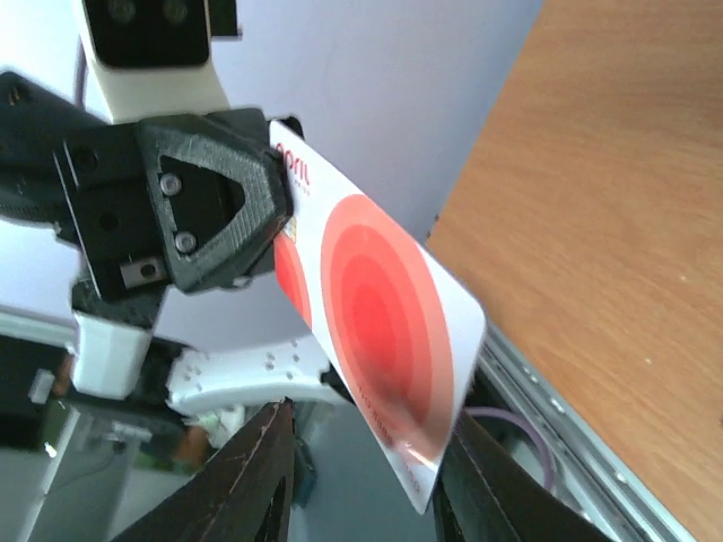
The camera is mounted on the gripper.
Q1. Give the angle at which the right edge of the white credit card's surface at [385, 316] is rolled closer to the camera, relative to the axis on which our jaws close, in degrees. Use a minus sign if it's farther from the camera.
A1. 61

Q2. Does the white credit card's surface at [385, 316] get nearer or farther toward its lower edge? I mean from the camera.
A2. Farther

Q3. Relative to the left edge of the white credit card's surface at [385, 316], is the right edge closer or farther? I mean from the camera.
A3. Closer

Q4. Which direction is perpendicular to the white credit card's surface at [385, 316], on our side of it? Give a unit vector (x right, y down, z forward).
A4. [-0.87, 0.23, -0.43]

